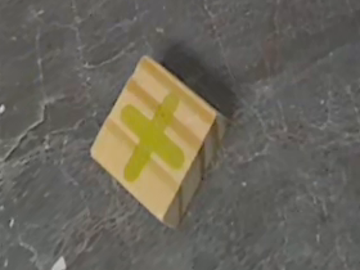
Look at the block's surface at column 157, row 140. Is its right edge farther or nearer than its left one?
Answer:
nearer
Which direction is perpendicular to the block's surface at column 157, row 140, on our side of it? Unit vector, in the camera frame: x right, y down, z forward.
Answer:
[-0.30, -0.17, -0.94]
